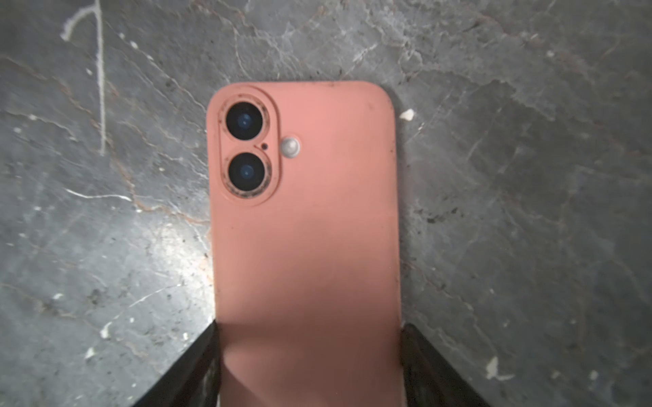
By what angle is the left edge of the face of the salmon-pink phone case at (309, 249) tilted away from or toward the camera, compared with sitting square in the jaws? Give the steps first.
Normal (right, down, forward): x=0.09, y=0.00, z=-1.00
Line between the fingertips: x=1.00, y=0.00, z=0.07
Result: 1° toward
